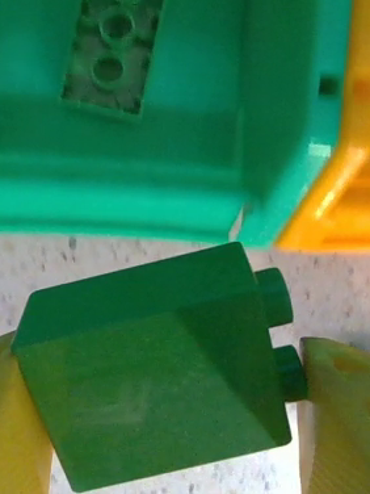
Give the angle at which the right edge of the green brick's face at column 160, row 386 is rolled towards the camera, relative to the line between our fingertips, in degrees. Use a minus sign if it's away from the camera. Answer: -4
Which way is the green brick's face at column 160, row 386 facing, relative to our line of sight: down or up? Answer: down
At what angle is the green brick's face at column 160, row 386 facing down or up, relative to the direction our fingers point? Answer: 8° up
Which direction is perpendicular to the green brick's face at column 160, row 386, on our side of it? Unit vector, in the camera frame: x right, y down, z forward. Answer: [0.08, 0.44, -0.89]
